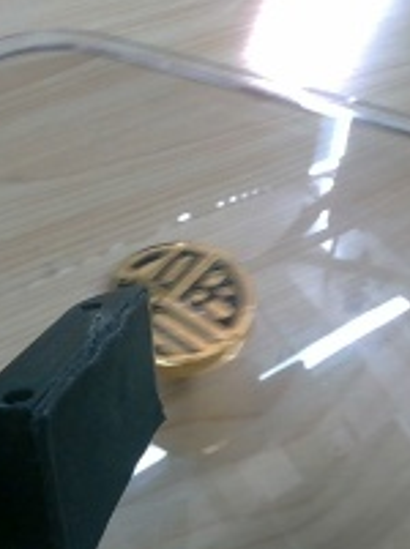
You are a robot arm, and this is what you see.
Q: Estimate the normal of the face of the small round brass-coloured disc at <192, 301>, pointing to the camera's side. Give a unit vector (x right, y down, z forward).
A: x=-0.04, y=-0.53, z=-0.84
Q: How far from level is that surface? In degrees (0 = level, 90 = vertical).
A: 6°
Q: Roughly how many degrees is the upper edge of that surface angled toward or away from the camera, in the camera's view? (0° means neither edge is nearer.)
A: away by 30°
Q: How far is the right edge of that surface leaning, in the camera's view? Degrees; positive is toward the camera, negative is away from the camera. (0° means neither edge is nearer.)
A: 4
